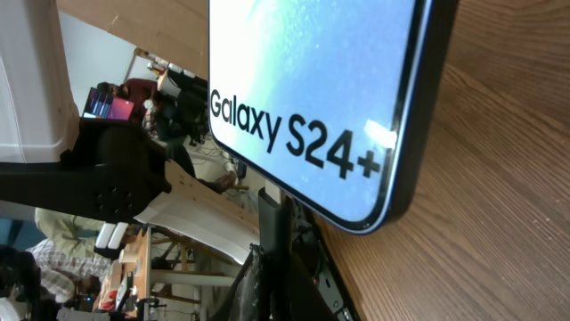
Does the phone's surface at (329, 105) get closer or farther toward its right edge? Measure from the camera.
closer

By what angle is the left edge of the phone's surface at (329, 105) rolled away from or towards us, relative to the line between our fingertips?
47 degrees away

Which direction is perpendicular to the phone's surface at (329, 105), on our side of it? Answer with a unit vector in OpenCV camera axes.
[-0.73, 0.07, -0.67]

